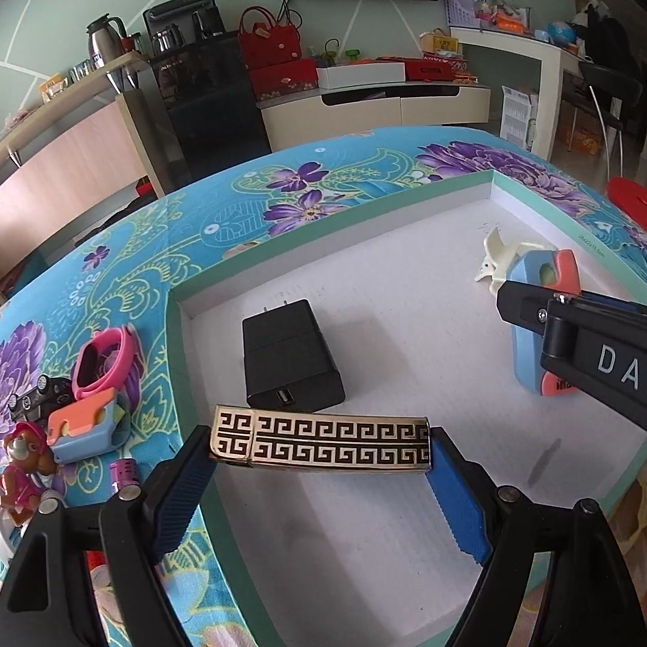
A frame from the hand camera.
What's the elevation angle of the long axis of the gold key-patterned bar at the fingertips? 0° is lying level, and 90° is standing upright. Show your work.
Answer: Ends: right <431, 447>; left <211, 431>
Axis, left to right (right, down, forward): [1.00, 0.08, 0.00]
Up: [-0.14, -0.61, -0.78]
Result: 11°
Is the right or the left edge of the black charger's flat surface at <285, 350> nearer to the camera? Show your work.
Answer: Normal (right, down, forward): [-0.17, -0.67, -0.72]
Result: right
